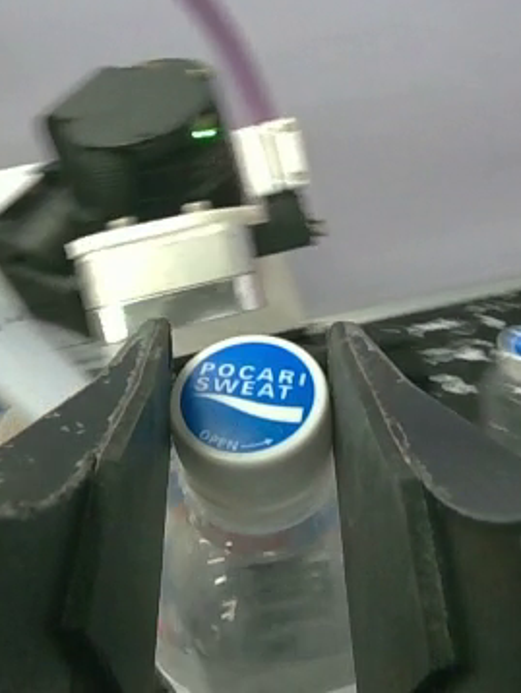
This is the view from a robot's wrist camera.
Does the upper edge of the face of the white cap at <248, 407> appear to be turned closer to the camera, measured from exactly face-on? No
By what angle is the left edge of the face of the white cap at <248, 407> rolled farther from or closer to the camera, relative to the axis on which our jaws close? Farther by 4°
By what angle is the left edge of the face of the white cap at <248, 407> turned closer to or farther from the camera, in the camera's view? Farther by 7°
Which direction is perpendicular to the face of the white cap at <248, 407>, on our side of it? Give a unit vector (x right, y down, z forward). x=-0.08, y=-0.62, z=-0.78
